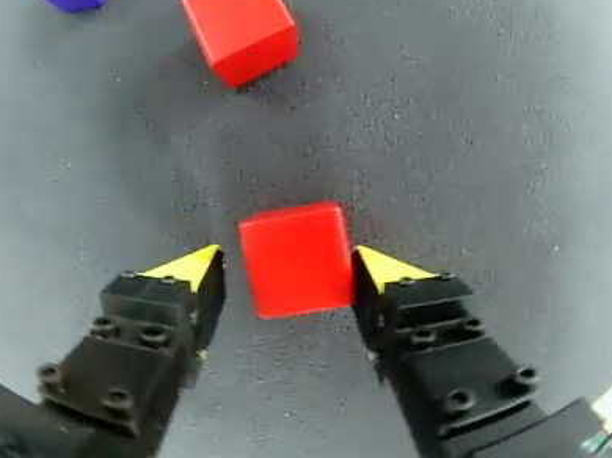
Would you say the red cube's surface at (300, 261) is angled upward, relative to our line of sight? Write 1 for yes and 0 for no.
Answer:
0
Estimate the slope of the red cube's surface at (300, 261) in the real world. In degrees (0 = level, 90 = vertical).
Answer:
3 degrees
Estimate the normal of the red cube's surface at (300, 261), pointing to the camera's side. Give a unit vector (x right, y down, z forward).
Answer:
[0.03, 0.19, -0.98]
